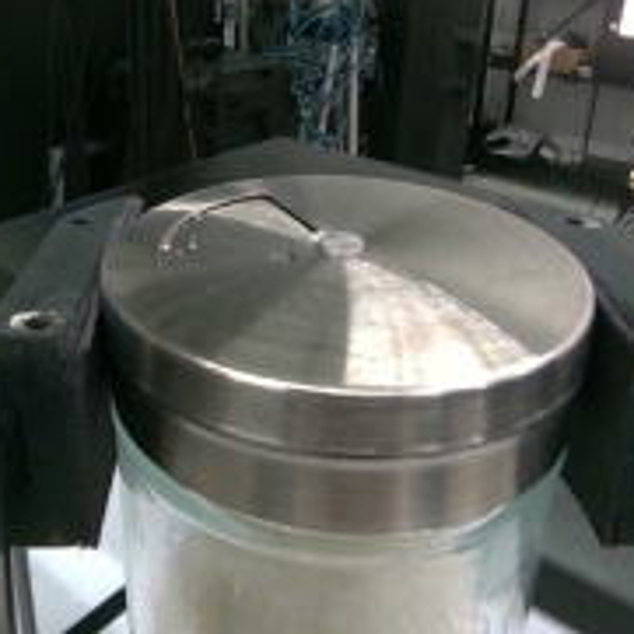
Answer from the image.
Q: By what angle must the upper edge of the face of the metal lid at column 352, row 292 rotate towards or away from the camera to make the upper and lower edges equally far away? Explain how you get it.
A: Normal (right, down, forward): x=0.06, y=-0.83, z=-0.56
Result: turn it 58° towards the camera
